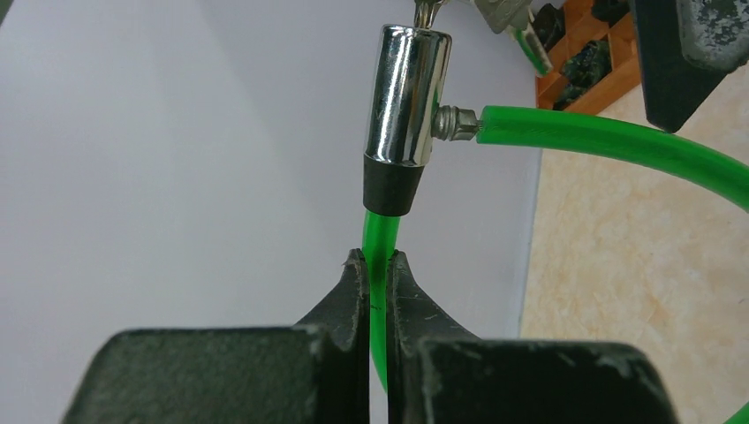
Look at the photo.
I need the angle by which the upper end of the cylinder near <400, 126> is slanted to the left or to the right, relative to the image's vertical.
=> right by 7°
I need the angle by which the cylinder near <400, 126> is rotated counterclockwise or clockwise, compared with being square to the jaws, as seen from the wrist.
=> CW by 7°
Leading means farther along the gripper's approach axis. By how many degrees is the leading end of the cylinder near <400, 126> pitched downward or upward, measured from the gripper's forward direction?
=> up by 59°
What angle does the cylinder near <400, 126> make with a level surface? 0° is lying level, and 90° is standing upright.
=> 13°
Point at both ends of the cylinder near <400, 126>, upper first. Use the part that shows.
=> <412, 27> and <389, 216>
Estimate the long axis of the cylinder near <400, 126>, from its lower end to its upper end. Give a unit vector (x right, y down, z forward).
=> x=0.10, y=-0.94, z=-0.32
